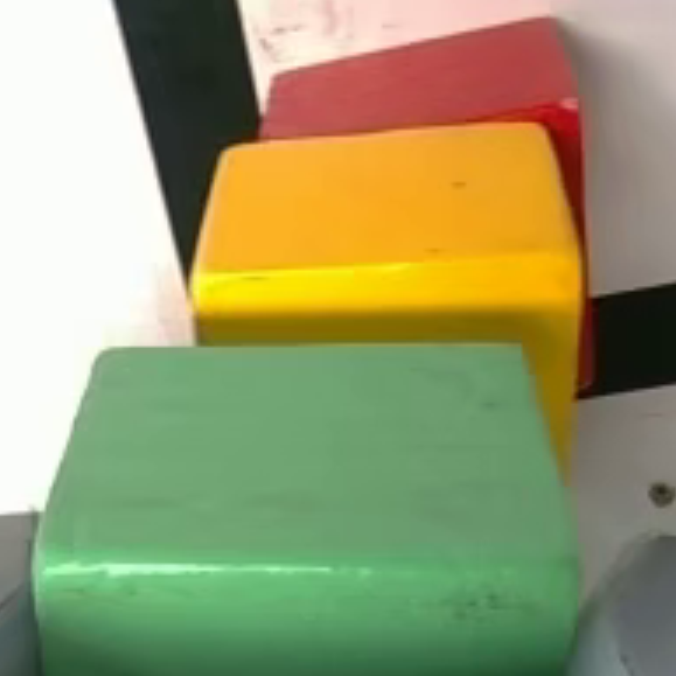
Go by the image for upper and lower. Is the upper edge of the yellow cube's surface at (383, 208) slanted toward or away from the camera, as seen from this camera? away
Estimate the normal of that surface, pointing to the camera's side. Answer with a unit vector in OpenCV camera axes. x=-0.06, y=-0.87, z=-0.48
